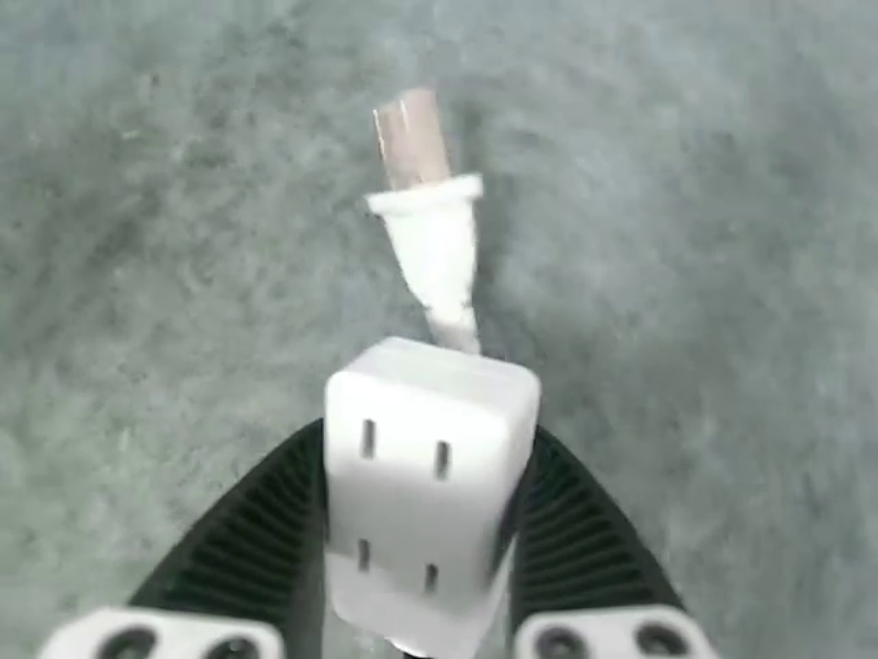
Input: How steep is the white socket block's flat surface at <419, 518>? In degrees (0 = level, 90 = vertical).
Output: 27 degrees
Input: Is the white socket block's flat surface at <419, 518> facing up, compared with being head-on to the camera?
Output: nope
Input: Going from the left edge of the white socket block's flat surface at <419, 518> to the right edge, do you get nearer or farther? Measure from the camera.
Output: nearer
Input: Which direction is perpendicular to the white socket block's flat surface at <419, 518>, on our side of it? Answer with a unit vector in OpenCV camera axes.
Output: (-0.31, 0.29, -0.90)
